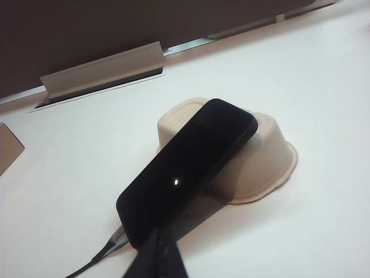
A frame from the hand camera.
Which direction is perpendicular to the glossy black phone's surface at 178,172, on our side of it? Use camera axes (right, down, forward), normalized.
x=-0.46, y=-0.49, z=-0.74
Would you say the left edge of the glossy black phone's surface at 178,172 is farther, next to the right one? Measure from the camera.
yep
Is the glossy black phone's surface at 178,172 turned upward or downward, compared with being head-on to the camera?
up
